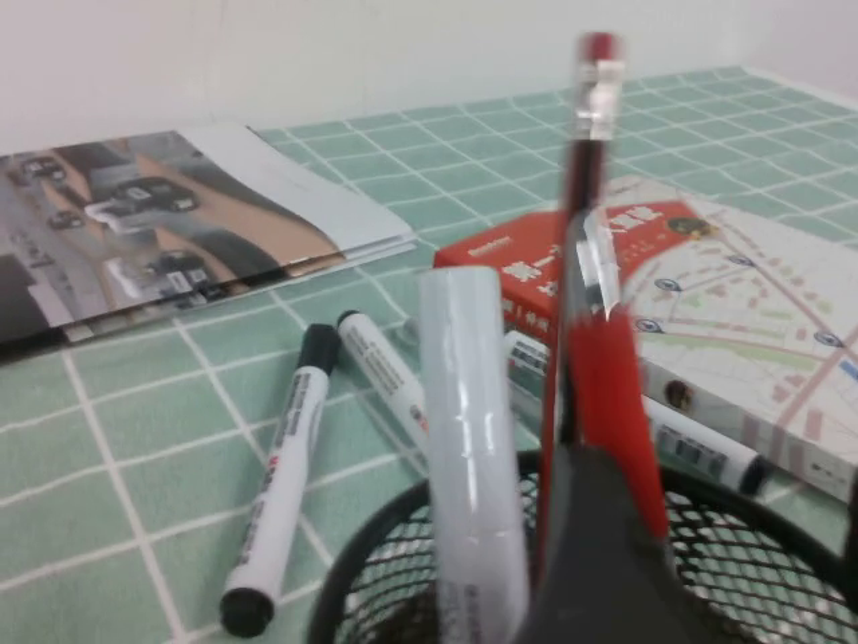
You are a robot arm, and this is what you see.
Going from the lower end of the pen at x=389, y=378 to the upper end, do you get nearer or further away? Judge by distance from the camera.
Further away.
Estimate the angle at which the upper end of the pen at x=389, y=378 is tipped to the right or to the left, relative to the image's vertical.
Left by 32°.
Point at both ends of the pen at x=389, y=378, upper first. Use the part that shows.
x=347, y=310 and x=432, y=447
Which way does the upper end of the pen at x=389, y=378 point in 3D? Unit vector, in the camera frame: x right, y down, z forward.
[-0.40, -0.53, 0.75]
